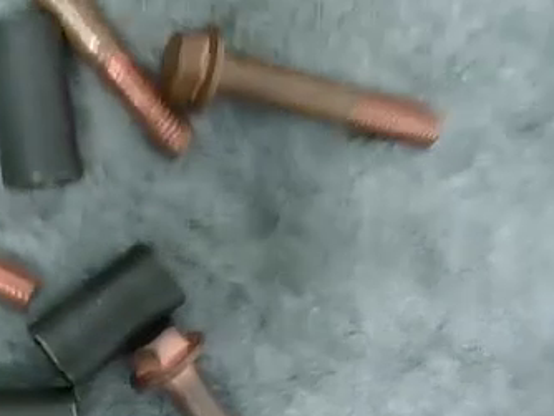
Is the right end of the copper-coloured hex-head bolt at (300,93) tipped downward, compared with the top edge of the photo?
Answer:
yes
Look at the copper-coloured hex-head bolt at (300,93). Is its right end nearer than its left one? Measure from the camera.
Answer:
no
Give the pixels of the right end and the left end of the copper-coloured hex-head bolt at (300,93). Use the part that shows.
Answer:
(440,129) and (163,57)
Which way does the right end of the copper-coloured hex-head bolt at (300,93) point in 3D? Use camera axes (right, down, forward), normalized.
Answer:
x=0.87, y=0.17, z=0.47
